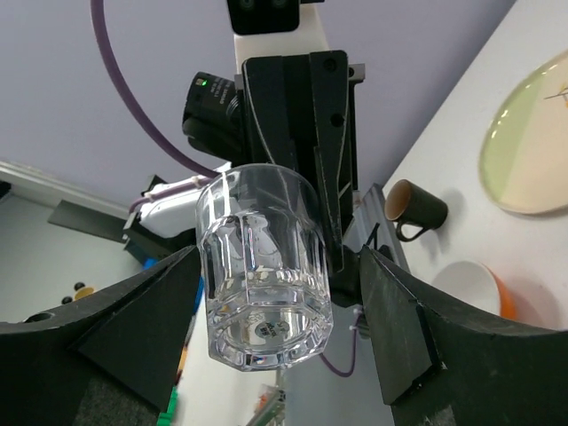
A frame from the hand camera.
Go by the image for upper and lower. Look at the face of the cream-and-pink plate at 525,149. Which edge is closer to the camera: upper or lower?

lower

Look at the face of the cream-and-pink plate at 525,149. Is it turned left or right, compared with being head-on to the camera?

left

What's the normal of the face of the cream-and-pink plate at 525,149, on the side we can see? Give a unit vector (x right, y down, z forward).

(-0.92, -0.33, -0.21)

